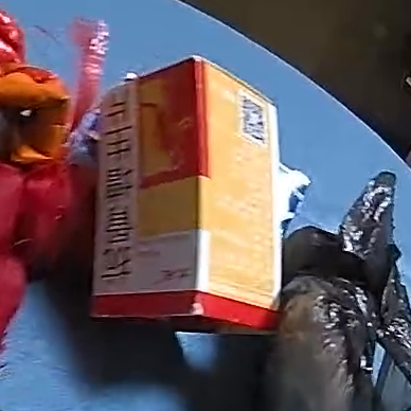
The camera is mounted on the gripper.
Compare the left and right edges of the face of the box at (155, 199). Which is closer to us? right
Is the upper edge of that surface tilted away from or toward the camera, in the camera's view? away
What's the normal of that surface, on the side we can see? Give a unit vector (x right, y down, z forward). [-0.61, -0.28, -0.74]
